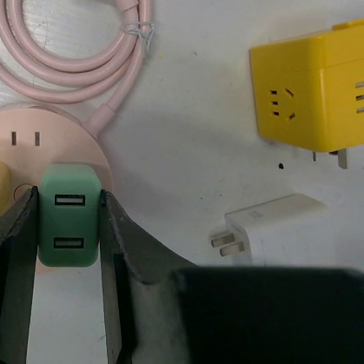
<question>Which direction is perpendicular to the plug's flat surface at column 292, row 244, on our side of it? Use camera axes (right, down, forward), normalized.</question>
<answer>(0.35, 0.25, -0.90)</answer>
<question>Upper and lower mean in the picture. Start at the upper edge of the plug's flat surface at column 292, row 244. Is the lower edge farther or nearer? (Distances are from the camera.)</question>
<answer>Farther</answer>
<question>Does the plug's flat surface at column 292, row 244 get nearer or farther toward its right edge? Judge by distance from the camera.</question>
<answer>Farther</answer>
